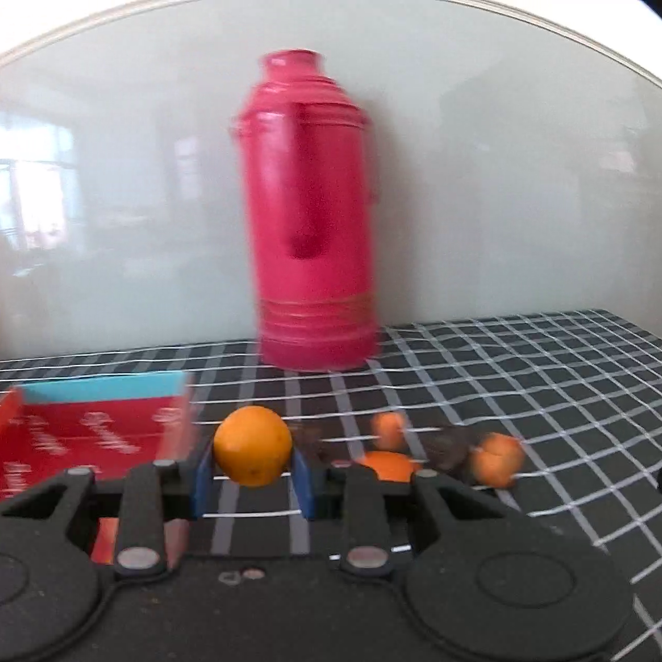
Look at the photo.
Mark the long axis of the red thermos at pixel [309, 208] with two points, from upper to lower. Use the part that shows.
[288, 49] and [322, 371]

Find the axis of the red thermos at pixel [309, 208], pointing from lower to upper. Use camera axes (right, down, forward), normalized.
x=-0.05, y=-0.93, z=-0.36

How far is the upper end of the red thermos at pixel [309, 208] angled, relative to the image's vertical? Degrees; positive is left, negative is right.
6

